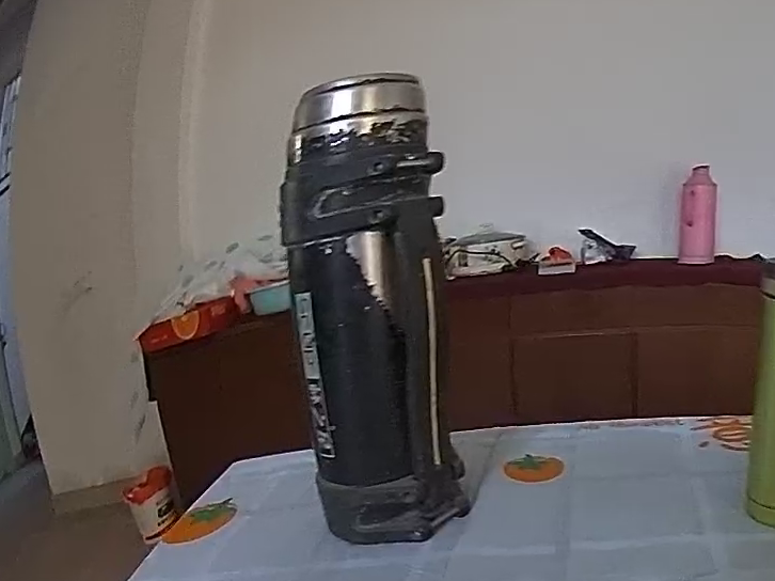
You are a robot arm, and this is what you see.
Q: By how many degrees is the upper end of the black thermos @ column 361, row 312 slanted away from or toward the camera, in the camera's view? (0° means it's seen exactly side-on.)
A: 7 degrees toward the camera
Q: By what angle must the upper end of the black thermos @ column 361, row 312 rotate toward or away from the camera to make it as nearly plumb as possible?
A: Turn it 1 degree toward the camera
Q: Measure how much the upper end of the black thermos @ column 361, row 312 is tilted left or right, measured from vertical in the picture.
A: 4 degrees left
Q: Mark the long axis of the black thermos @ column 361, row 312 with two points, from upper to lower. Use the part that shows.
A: column 363, row 75 and column 397, row 548
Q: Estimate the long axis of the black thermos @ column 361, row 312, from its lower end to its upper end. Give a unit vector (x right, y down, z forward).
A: (-0.12, -0.99, -0.08)
